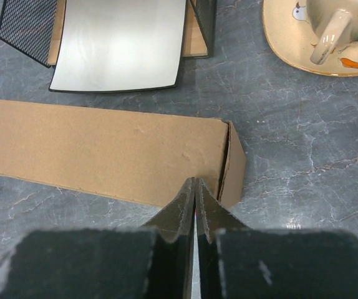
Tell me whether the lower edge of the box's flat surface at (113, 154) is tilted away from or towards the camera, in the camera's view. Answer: Towards.
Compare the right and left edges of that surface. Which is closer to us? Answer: Right.
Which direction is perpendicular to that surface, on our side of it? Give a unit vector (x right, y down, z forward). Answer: [-0.29, -0.18, -0.94]
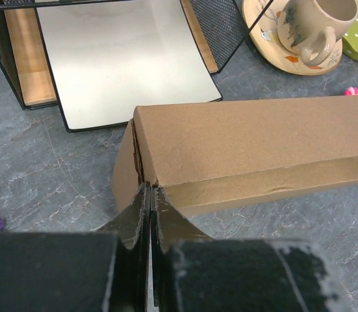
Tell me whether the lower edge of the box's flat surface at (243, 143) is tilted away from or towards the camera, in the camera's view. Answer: Towards.
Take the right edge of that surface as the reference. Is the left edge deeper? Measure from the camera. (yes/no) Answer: No.
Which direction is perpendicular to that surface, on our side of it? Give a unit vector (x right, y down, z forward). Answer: [0.28, -0.50, -0.82]
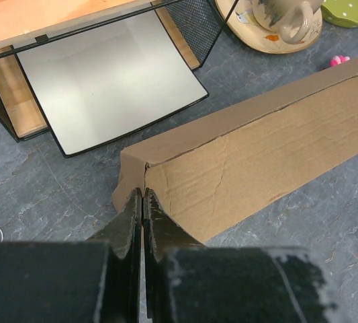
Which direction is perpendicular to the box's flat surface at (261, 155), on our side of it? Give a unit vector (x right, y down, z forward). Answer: [0.38, 0.00, -0.93]
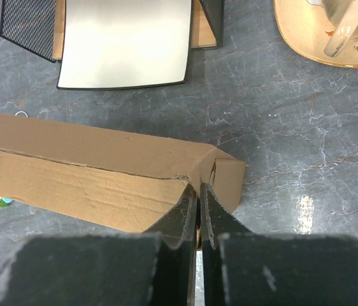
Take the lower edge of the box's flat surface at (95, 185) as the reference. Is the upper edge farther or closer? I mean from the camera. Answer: Closer.
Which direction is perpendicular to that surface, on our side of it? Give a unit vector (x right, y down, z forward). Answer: [-0.43, 0.28, -0.86]
